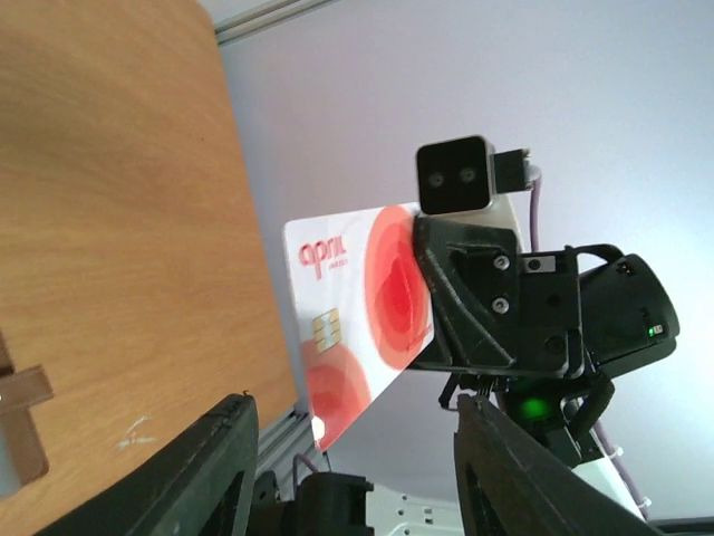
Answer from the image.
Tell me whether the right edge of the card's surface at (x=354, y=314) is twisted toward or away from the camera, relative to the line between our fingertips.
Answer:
away
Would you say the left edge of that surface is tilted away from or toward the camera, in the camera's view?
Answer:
toward
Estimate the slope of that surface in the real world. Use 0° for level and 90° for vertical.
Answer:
19 degrees
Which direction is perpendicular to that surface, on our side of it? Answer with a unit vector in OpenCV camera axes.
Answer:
[0.87, -0.08, -0.48]
